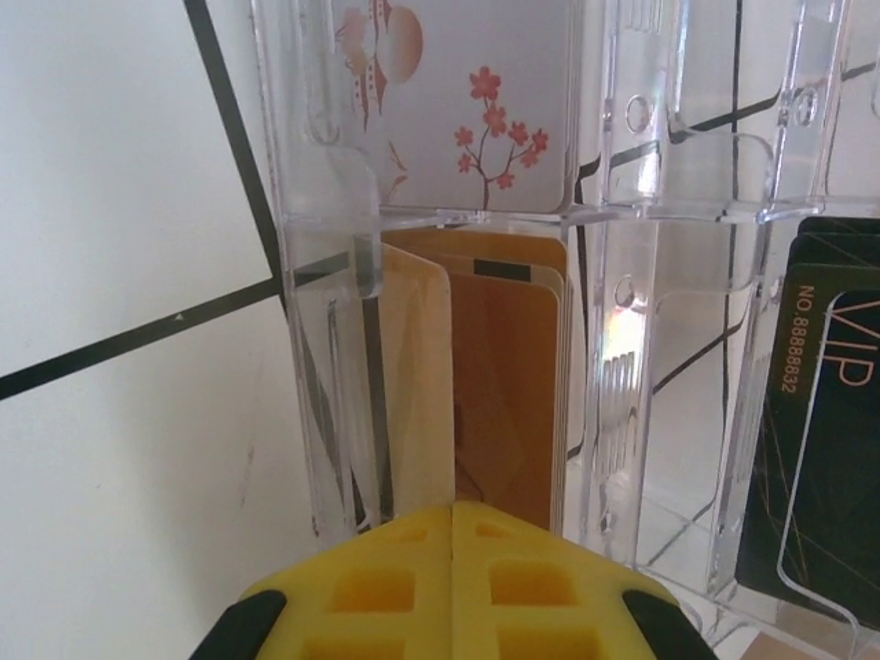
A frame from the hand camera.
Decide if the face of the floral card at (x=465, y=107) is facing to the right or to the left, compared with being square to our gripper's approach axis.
left
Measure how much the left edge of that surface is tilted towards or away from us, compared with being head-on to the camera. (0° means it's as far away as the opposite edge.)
away by 37 degrees
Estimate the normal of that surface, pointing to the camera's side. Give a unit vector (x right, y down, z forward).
x=-0.63, y=0.26, z=-0.73
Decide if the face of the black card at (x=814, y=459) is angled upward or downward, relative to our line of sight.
down
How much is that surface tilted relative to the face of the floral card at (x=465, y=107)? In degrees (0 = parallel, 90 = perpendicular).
5 degrees
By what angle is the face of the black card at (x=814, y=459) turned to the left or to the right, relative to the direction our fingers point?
left by 38 degrees
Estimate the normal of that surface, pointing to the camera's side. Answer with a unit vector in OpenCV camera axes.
x=-0.62, y=0.18, z=-0.77
